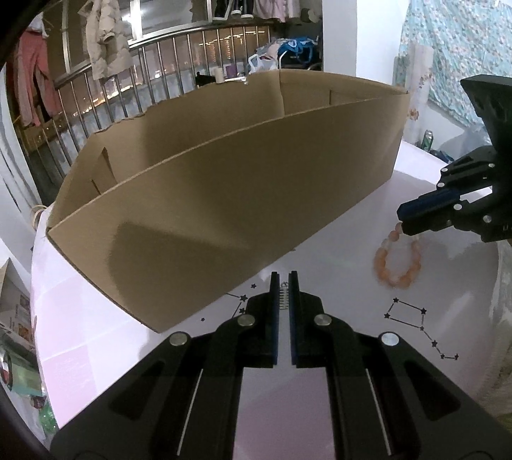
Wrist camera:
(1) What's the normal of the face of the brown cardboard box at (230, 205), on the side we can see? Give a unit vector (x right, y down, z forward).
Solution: (0.55, 0.58, -0.60)
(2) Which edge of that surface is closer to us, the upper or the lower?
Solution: The upper edge.
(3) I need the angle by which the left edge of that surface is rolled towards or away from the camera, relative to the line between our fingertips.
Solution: 39 degrees towards the camera.
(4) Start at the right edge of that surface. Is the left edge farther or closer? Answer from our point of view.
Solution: Closer.
